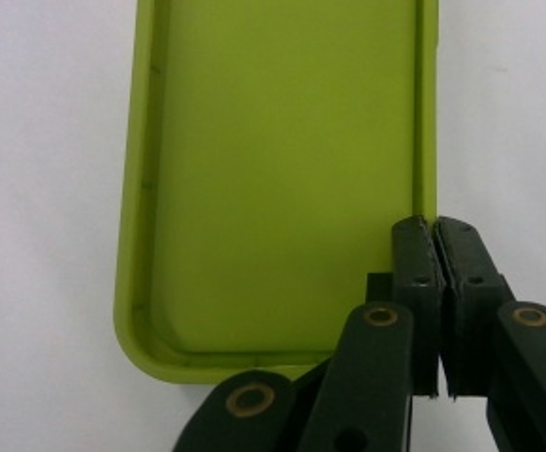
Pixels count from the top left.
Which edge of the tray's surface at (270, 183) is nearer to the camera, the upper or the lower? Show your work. Normal (right, down, forward): [-0.18, -0.08, -0.98]
Result: lower
